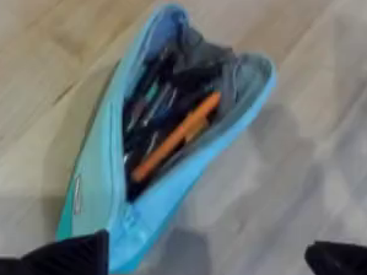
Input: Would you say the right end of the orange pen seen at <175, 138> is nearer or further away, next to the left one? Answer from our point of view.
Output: Further away
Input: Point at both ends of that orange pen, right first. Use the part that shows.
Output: <220, 94> and <133, 180>
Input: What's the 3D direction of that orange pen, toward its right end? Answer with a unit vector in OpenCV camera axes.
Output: (0.63, -0.63, 0.45)
